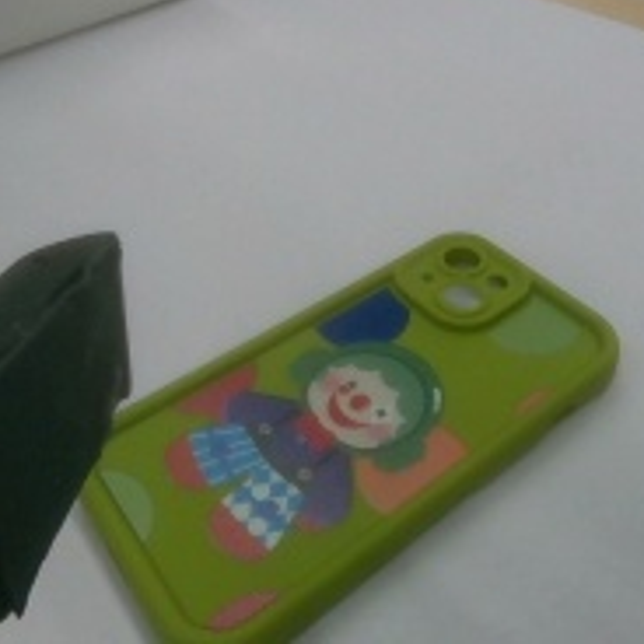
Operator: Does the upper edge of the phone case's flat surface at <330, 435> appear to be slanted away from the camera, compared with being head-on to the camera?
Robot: yes
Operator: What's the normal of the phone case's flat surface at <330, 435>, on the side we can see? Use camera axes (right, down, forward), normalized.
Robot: (-0.03, -0.68, -0.73)
